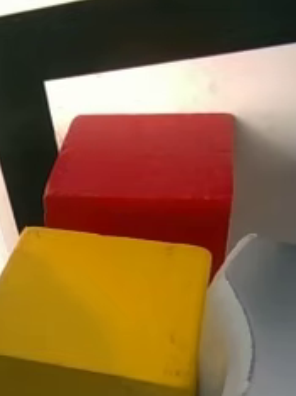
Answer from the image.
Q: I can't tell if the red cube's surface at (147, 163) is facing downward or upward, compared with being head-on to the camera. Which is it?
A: up
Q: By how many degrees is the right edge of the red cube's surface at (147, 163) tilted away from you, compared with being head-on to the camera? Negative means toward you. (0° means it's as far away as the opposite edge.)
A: -1
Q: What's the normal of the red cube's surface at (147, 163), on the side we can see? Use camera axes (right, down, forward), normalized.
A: x=0.00, y=-0.84, z=-0.54
